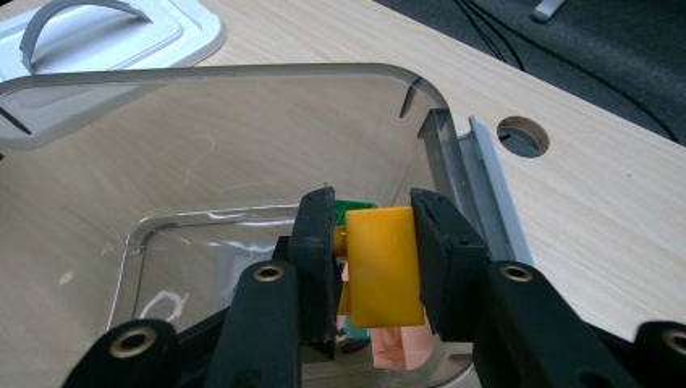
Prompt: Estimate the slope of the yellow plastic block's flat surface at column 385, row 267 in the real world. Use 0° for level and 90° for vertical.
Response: 20°

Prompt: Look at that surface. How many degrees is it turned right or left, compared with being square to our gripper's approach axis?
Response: left by 5°

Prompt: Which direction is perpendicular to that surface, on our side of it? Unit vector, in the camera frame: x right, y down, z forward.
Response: [-0.06, -0.16, -0.99]

